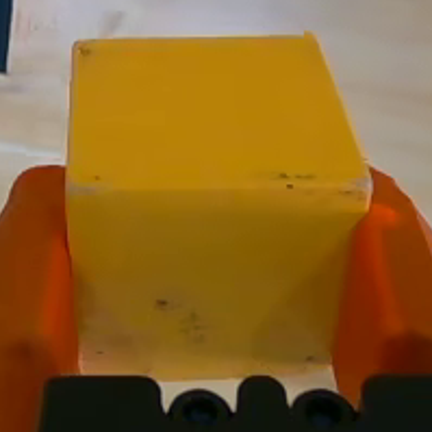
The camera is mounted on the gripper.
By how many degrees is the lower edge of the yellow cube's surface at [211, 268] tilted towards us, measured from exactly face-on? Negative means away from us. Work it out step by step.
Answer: Normal (right, down, forward): (0.07, 0.67, -0.74)
Result: -45
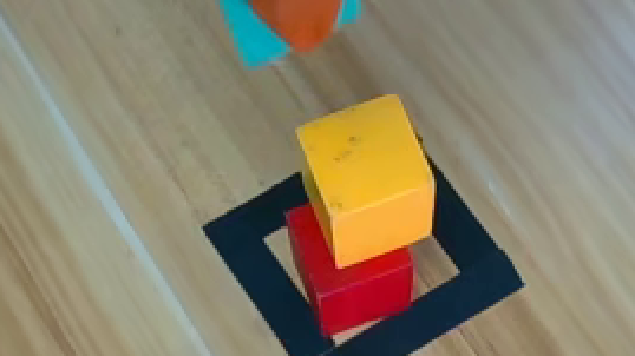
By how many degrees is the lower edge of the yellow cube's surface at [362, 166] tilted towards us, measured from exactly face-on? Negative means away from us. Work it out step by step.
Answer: Normal (right, down, forward): (-0.06, -0.55, -0.83)
Result: 34
